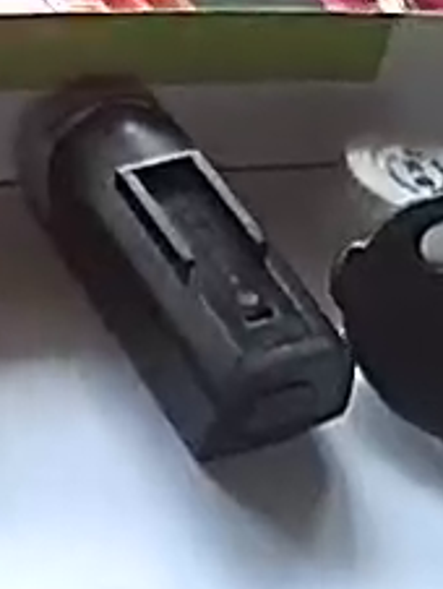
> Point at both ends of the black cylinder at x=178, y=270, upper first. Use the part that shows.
x=60, y=95 and x=293, y=447
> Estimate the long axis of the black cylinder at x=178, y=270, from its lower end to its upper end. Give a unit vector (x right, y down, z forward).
x=-0.48, y=-0.71, z=0.52
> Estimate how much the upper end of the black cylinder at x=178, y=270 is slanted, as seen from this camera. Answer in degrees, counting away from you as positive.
33
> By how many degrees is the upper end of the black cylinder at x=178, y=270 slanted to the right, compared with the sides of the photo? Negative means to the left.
-33
